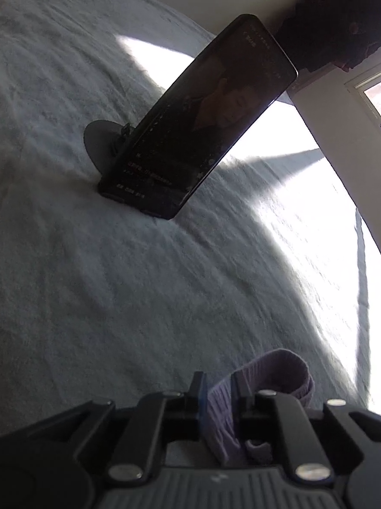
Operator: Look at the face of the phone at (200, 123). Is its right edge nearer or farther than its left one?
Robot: Farther.
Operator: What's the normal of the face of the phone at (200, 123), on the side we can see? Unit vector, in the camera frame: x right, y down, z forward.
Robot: x=0.47, y=0.63, z=-0.62
